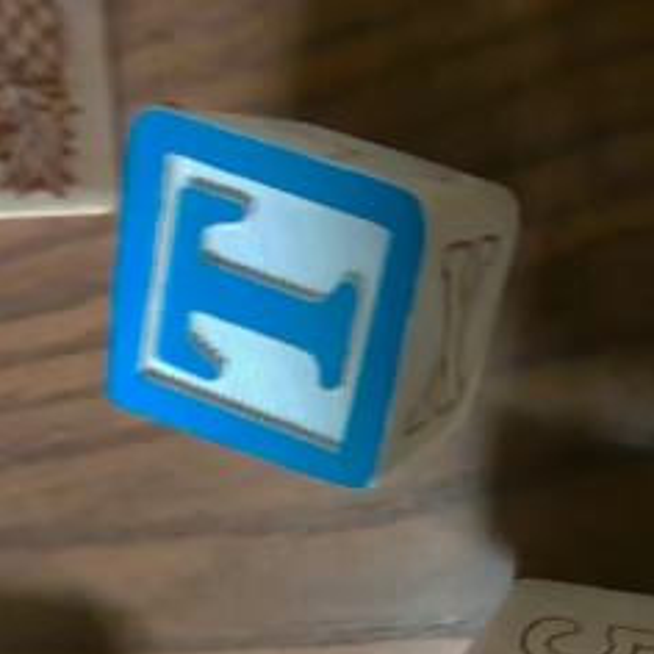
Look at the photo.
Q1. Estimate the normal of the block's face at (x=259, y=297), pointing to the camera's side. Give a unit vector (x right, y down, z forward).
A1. [-0.45, 0.14, -0.88]

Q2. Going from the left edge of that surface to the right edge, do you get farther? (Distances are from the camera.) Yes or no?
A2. no

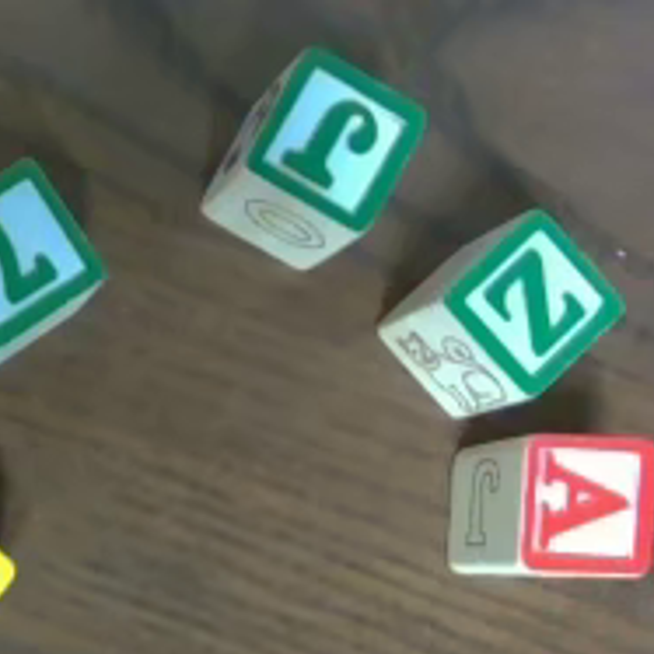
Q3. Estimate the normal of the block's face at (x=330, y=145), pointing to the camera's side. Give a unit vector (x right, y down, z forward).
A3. [0.38, -0.22, -0.90]

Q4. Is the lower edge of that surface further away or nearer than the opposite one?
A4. nearer

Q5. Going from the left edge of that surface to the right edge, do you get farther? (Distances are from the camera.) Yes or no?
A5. yes

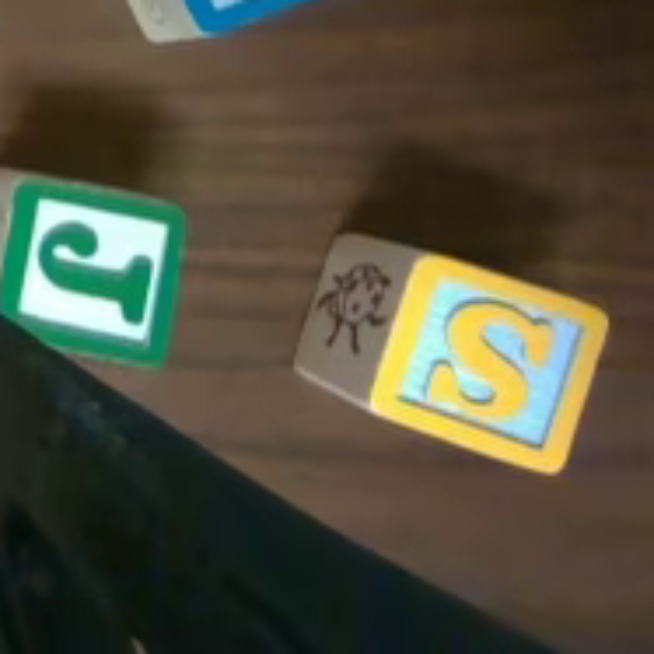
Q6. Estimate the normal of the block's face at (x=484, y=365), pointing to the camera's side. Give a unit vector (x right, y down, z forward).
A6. [0.38, 0.18, -0.91]

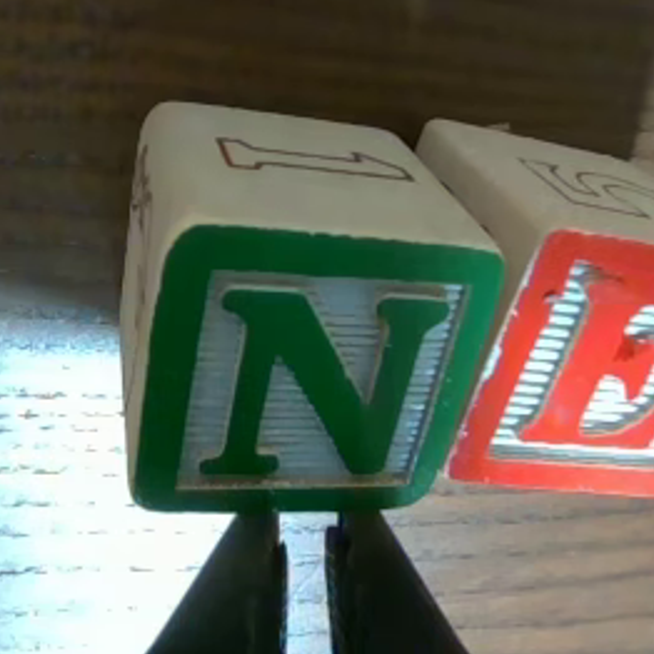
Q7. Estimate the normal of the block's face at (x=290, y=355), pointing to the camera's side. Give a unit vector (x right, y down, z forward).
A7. [0.20, 0.54, -0.82]

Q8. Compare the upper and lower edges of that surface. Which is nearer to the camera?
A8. upper

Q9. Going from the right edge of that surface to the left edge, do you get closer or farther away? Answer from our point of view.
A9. closer

